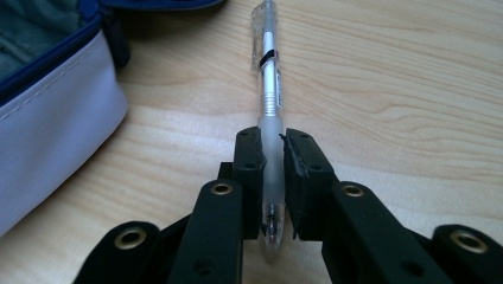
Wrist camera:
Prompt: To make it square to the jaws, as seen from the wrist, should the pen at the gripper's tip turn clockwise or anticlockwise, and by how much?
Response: Turn it 1 deg clockwise

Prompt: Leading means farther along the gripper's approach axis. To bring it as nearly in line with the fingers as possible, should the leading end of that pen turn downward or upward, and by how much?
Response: Turn it 49 deg down

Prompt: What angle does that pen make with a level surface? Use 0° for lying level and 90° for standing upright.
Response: 5 deg

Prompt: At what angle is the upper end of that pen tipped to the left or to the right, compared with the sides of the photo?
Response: 3 deg left

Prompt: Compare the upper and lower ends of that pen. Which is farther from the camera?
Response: Upper

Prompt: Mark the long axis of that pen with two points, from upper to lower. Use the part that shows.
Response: (264, 0) and (277, 251)

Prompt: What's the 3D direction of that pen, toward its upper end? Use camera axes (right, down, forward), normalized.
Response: [-0.02, -0.92, 0.40]

